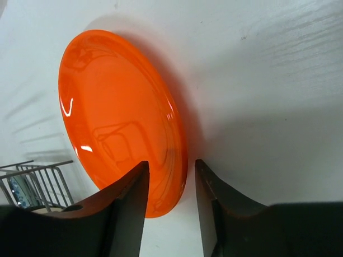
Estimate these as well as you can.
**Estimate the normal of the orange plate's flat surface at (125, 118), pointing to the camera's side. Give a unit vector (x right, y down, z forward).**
x=-0.62, y=0.30, z=-0.72

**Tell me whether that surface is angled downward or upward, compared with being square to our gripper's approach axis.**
Upward

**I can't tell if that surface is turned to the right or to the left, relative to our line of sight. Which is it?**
To the left

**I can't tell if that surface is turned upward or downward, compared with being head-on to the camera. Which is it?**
Downward

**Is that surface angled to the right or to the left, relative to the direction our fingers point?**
To the left

